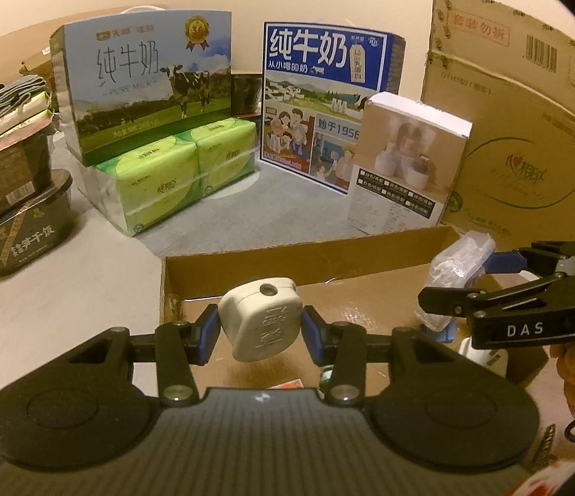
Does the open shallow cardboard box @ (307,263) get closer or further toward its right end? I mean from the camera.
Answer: further
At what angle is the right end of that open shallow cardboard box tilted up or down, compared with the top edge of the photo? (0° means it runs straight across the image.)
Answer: up by 7°
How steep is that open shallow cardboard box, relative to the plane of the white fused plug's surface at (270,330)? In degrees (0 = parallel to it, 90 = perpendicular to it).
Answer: 13°
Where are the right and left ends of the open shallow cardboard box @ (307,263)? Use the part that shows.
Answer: (458,242) and (153,279)
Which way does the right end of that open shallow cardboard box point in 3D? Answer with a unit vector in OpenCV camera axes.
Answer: (0.96, -0.10, 0.27)
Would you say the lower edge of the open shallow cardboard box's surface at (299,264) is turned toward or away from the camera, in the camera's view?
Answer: away
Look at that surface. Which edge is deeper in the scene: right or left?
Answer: right
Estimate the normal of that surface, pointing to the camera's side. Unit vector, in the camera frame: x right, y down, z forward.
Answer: (0.26, 0.66, -0.71)
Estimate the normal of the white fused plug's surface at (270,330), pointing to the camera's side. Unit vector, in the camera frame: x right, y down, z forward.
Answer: (0.48, 0.48, -0.73)
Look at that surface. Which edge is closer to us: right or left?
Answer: left
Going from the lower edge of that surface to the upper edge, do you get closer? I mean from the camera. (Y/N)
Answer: Y
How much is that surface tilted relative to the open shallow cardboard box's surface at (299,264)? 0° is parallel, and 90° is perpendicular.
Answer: 16°
